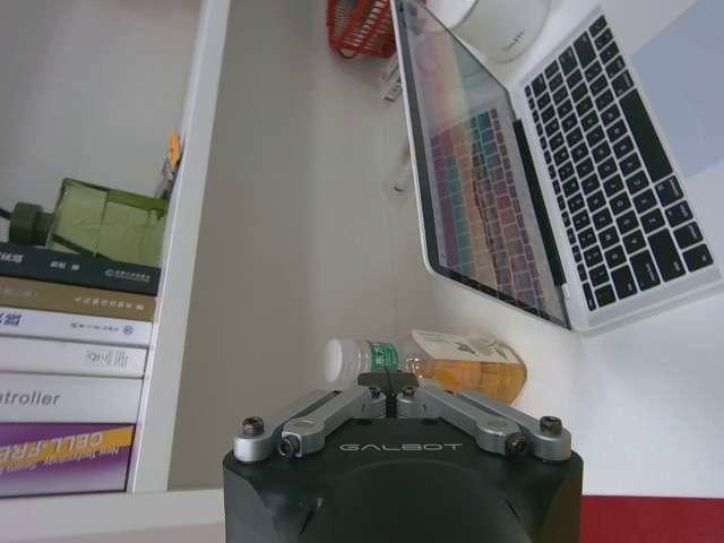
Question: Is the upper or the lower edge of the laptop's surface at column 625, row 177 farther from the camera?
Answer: The upper edge

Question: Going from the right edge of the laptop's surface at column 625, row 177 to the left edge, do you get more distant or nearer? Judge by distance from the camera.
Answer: More distant

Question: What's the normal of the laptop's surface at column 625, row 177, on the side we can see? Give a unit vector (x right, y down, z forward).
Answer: [-0.88, -0.17, -0.45]

